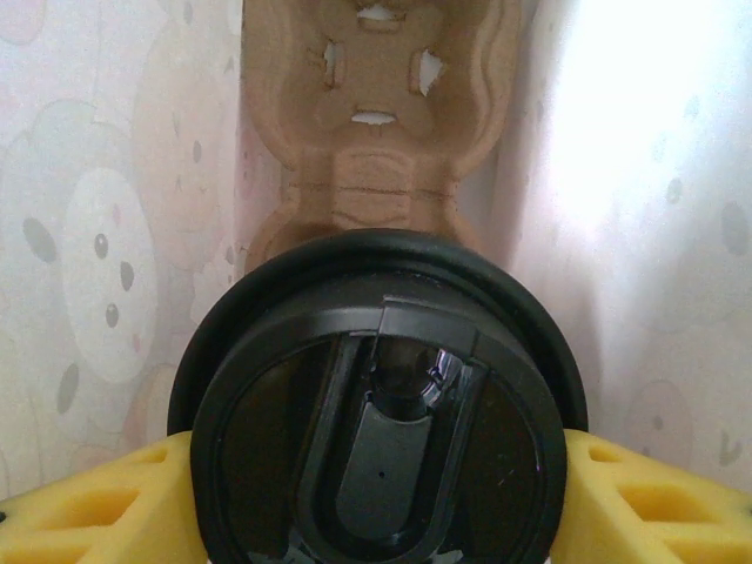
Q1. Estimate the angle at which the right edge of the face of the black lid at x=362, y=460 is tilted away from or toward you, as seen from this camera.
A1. toward by 1°

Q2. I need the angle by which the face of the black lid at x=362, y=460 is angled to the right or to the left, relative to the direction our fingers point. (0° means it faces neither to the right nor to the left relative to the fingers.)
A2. 0°

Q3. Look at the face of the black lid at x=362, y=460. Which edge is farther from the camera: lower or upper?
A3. lower

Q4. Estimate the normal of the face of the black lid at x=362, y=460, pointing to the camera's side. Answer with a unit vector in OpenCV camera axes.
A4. x=0.01, y=0.18, z=-0.98

